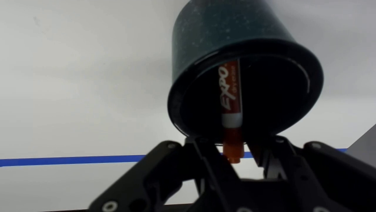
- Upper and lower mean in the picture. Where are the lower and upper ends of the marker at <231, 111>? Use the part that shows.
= <234, 163> and <228, 60>
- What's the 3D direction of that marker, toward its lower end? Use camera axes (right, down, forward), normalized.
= (0.09, 0.99, 0.11)
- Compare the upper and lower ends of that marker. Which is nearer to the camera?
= upper
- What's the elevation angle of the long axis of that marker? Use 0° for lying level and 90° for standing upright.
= 42 deg
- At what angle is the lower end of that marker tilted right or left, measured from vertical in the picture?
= 4 deg right
